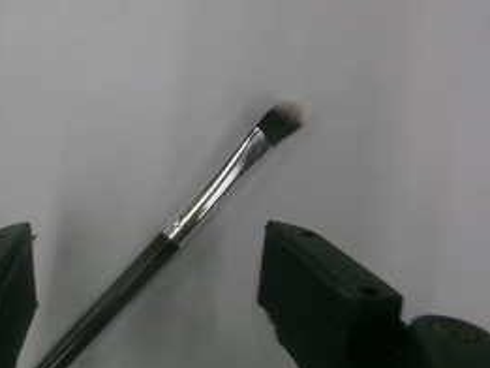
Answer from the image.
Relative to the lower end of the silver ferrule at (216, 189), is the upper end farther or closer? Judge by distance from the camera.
farther
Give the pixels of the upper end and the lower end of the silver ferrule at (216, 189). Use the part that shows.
(264, 134) and (171, 240)
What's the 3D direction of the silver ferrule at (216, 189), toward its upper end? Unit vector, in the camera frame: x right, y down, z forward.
(0.62, -0.74, 0.24)
